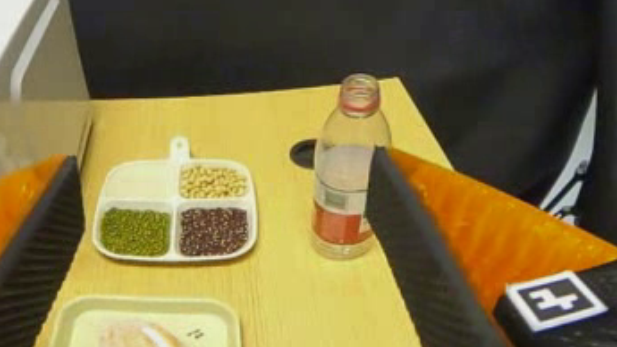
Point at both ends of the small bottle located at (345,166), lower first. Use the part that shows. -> (329,258) and (358,74)
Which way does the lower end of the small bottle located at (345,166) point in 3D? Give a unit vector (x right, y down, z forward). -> [-0.06, 0.78, 0.63]
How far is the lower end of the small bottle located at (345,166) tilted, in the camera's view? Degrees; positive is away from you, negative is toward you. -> 40
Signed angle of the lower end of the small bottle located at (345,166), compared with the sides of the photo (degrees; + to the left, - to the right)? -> 9
